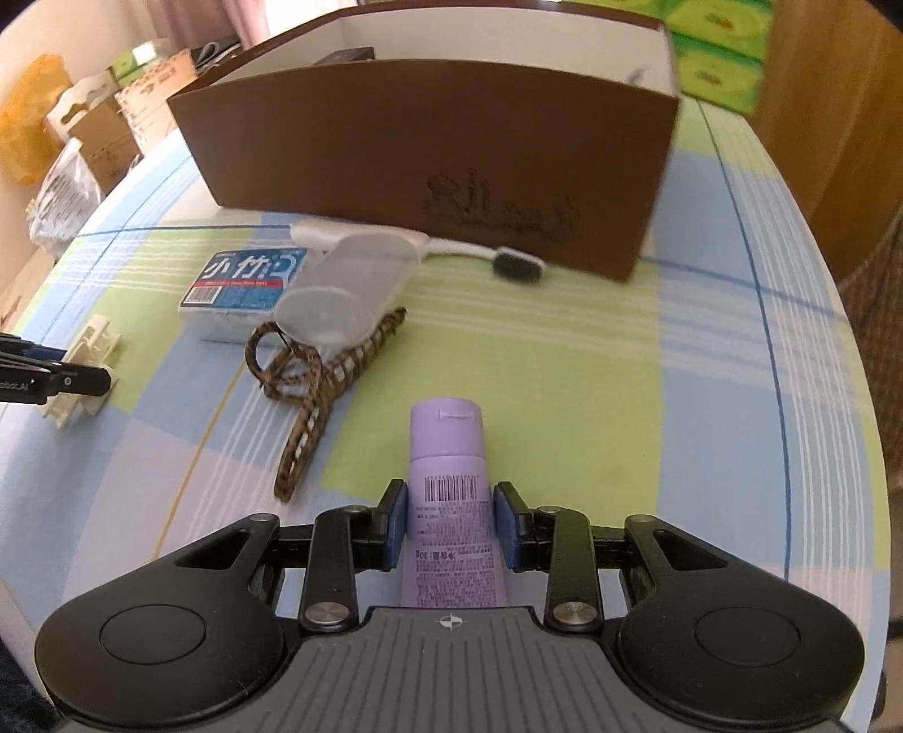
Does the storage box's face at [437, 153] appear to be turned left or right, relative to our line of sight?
left
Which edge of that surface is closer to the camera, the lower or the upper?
the upper edge
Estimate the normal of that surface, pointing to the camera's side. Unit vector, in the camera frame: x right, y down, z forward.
x=-0.39, y=0.81, z=-0.45
